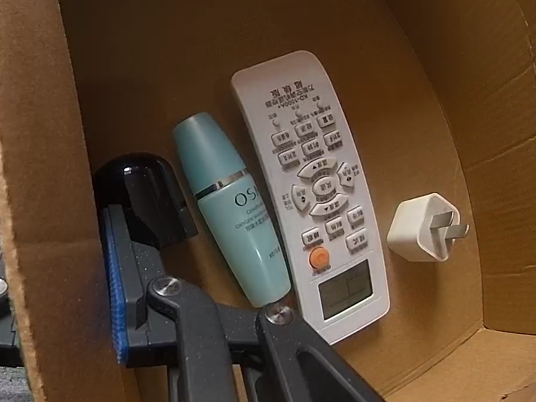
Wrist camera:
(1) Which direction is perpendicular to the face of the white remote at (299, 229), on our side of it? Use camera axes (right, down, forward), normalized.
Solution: x=0.30, y=-0.01, z=-0.95
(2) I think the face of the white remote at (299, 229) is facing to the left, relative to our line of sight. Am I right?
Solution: No.
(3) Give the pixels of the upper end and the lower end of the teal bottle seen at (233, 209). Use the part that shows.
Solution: (188, 117) and (273, 302)
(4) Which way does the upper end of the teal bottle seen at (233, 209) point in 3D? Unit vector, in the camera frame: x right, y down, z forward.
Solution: x=-0.45, y=-0.89, z=-0.03
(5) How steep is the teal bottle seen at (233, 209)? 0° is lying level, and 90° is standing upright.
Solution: 2°.
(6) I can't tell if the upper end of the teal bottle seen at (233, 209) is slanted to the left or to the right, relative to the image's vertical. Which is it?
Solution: To the left.
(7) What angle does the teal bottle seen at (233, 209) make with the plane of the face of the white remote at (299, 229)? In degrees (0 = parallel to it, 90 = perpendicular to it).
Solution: 6°.
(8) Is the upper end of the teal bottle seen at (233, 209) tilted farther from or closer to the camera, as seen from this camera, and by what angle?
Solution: 0°.
